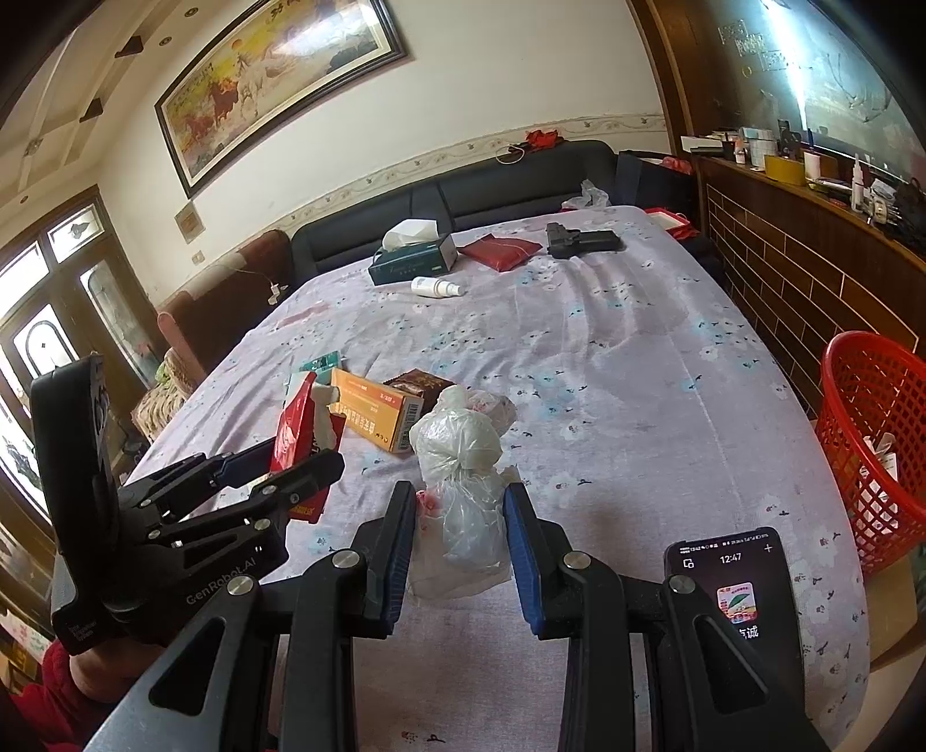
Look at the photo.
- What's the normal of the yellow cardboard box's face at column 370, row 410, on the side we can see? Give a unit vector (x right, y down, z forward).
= x=-0.63, y=-0.07, z=-0.78
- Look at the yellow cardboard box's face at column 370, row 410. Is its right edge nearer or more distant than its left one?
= Nearer.
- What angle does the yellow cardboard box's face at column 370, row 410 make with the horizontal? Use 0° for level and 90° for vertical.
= 47°.
